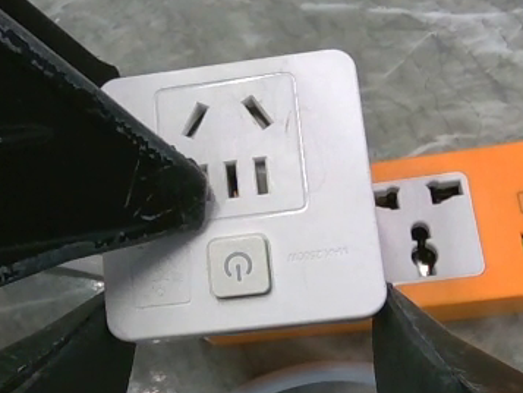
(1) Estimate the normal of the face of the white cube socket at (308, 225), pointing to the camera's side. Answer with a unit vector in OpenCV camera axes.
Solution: (-0.12, -0.24, -0.96)
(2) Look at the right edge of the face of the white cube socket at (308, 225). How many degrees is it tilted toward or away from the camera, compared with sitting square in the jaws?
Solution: toward by 5°
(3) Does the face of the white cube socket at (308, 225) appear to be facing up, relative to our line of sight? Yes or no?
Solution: yes
